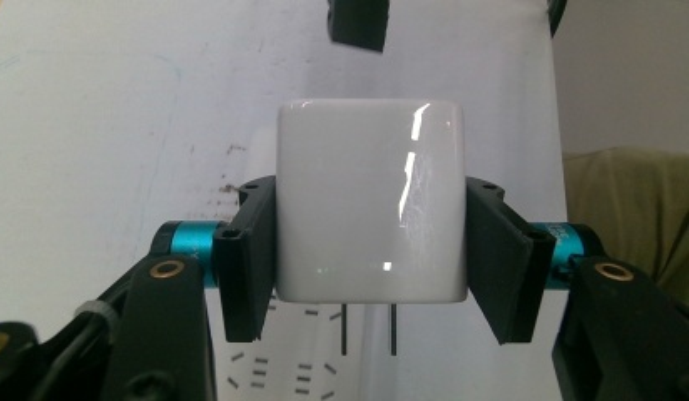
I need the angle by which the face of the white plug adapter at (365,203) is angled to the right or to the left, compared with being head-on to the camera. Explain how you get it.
Normal (right, down, forward): [0.02, -0.06, -1.00]
Result: 4° right
